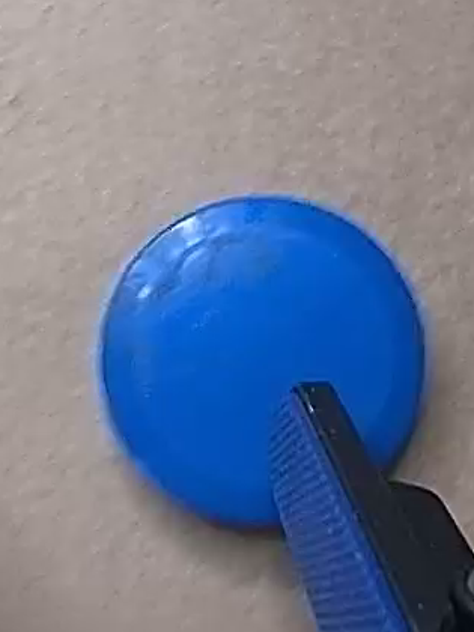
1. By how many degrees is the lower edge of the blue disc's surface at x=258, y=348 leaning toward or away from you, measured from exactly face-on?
toward me by 6°
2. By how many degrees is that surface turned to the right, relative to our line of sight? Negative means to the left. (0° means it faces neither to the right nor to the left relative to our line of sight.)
2
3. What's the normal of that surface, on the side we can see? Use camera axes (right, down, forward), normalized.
[0.01, -0.13, -0.99]
